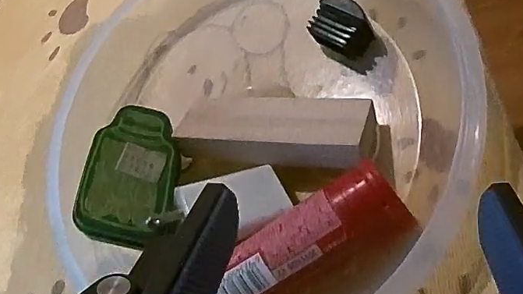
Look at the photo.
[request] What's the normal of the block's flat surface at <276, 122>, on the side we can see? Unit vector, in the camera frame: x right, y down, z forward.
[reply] x=-0.31, y=-0.66, z=-0.68
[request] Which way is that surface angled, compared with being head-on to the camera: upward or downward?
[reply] Upward
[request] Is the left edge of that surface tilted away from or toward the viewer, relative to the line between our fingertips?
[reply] Away from the viewer
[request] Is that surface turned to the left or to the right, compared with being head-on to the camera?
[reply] To the left
